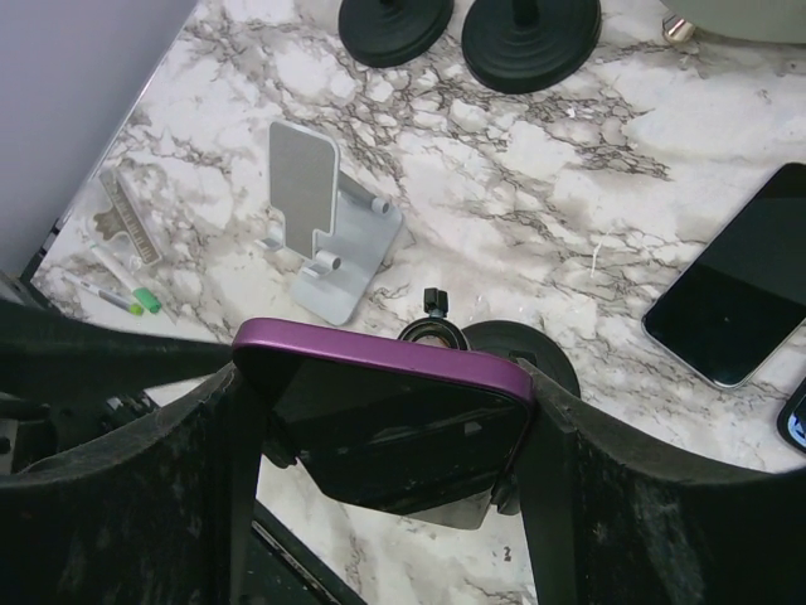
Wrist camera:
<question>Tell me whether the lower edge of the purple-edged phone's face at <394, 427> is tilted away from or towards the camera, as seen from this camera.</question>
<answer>Away</answer>
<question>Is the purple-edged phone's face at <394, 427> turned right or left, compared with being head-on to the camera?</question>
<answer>Left</answer>
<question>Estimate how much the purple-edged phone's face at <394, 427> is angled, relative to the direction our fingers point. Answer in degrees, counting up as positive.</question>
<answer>-3</answer>
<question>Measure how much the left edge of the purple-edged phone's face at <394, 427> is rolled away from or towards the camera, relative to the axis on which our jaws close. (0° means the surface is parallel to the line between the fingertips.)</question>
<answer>Away by 8 degrees</answer>
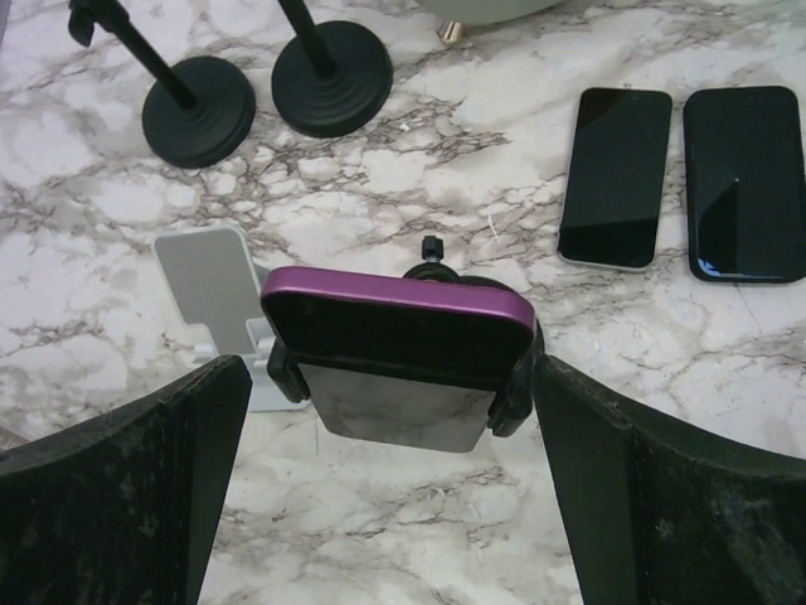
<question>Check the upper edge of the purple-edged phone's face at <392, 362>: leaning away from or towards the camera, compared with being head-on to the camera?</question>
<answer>Towards</answer>
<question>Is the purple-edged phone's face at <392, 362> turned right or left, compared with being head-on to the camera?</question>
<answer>Left</answer>
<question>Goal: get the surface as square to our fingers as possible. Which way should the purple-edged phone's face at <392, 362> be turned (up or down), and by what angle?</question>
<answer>Turn it up by 10 degrees</answer>
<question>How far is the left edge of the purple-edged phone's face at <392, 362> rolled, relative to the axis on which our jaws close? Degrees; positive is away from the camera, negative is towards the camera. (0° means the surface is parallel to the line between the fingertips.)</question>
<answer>8</answer>
